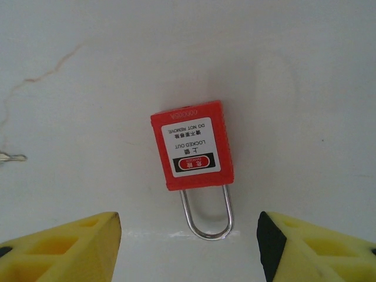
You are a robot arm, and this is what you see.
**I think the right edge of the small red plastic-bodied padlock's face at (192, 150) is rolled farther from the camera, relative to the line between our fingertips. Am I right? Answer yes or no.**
no

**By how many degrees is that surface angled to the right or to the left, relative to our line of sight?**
left by 9°

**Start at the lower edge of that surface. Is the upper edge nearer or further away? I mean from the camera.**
nearer

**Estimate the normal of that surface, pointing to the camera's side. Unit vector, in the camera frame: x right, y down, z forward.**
(-0.16, 0.24, -0.96)

